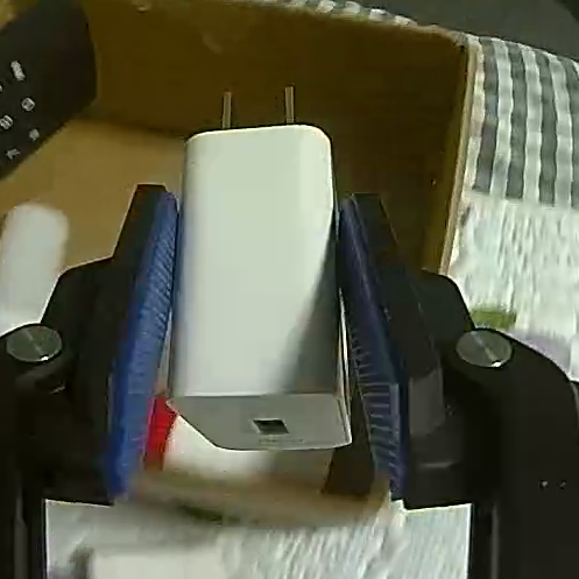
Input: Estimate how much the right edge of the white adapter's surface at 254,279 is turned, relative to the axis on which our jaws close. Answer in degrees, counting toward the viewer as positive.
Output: -5
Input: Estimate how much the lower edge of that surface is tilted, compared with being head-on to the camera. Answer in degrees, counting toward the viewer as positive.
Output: 19
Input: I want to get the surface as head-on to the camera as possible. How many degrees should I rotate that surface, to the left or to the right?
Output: turn it to the left by 5 degrees
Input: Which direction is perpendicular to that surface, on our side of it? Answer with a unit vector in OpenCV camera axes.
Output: [0.12, -0.32, -0.94]
